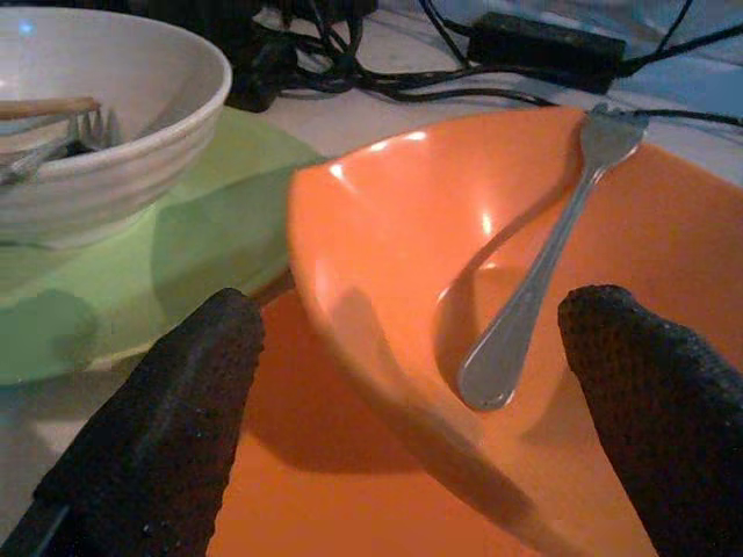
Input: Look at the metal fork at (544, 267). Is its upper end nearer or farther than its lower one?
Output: farther
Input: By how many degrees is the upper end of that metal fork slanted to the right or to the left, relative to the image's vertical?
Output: 27 deg right
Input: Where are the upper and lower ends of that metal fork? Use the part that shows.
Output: (623, 108) and (472, 408)
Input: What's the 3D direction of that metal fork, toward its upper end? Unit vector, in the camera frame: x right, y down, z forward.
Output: [0.52, -0.77, 0.36]
